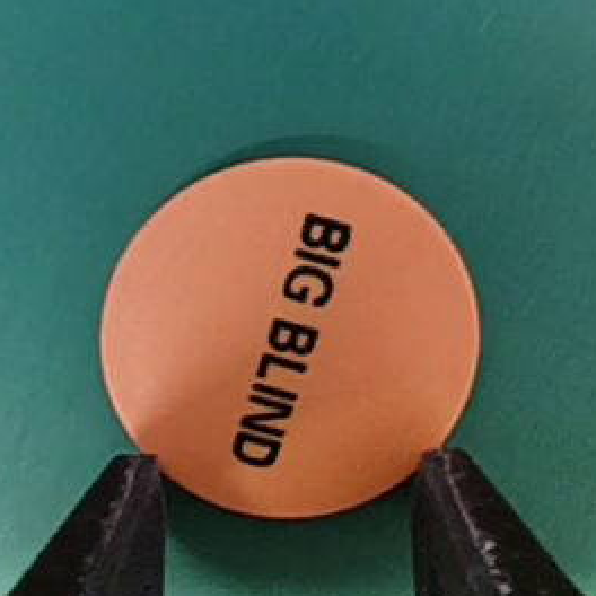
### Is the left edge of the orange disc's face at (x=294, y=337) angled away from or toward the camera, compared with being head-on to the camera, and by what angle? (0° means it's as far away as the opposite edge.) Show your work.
Normal (right, down, forward): x=0.02, y=0.18, z=-0.98
Result: 1 degree toward

